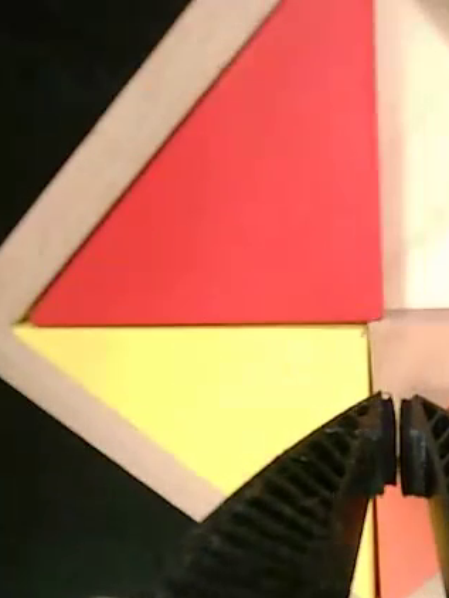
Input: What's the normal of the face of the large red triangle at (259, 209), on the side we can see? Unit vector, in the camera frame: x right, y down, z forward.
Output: x=-0.24, y=0.29, z=-0.93
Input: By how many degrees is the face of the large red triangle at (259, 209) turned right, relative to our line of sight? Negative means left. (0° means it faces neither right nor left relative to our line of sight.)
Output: -11
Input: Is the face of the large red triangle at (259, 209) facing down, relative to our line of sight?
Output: Yes.
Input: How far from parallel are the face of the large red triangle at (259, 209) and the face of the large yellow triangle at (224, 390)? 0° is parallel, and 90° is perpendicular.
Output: 1 degree.
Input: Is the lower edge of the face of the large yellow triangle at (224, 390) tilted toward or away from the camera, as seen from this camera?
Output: Away.
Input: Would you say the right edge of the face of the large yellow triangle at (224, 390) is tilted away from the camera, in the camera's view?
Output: No.
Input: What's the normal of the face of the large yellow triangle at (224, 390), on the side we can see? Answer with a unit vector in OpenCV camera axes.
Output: x=-0.24, y=0.27, z=-0.93
